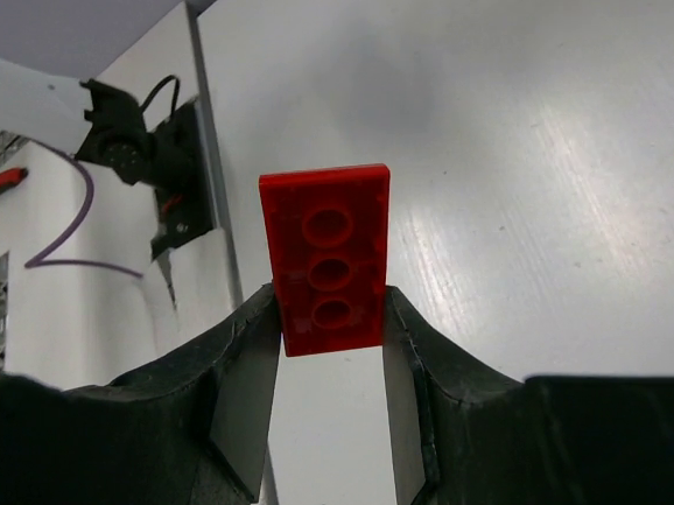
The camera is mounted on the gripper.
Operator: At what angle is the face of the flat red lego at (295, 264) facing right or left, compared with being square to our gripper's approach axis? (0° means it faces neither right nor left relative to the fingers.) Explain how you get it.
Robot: Normal (right, down, forward): x=0.10, y=0.61, z=-0.78
Fingers: x=0.02, y=-0.79, z=0.62
Result: 8° right
